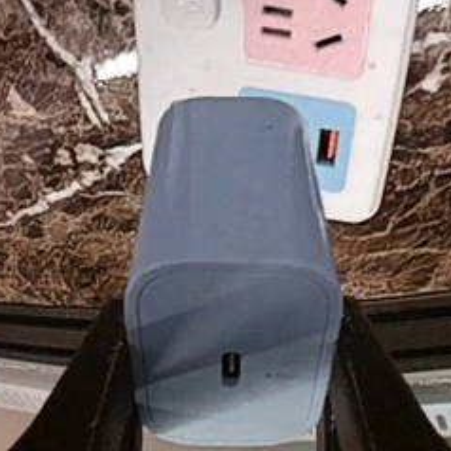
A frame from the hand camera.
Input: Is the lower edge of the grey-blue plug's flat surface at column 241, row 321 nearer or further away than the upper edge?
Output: Further away
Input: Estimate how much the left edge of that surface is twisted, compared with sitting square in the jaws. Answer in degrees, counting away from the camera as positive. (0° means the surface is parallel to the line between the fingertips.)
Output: 0
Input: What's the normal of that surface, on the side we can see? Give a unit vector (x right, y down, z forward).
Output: [-0.01, 0.58, -0.81]
